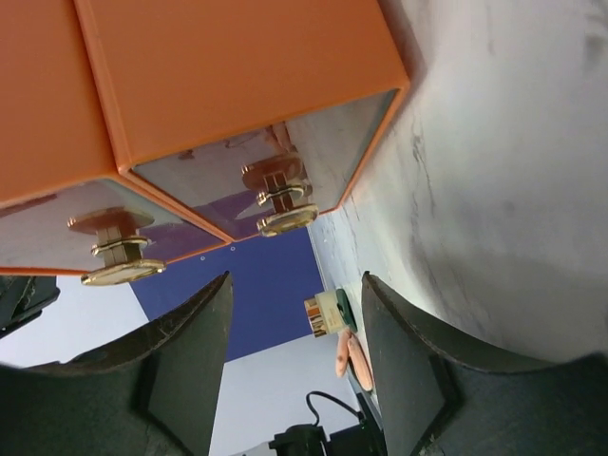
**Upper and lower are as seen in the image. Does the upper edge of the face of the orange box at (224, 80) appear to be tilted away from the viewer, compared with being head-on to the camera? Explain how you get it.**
Normal (right, down, forward): [0.03, -0.11, -0.99]
Result: yep

